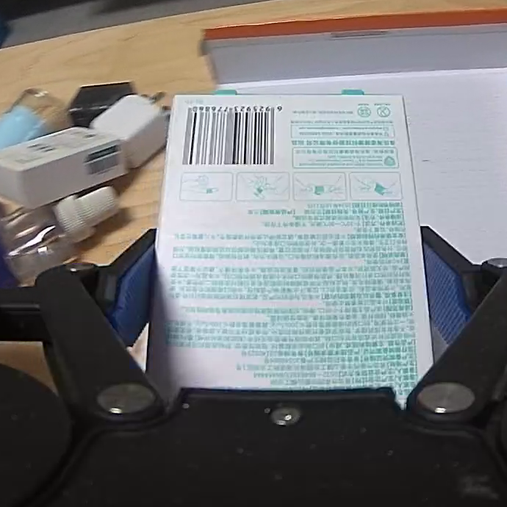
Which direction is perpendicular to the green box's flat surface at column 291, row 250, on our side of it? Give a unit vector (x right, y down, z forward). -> x=-0.07, y=-0.36, z=-0.93
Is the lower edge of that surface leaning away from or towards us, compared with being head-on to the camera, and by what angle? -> towards by 21°
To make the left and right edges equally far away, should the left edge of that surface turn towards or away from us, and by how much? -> turn it towards us by 1°
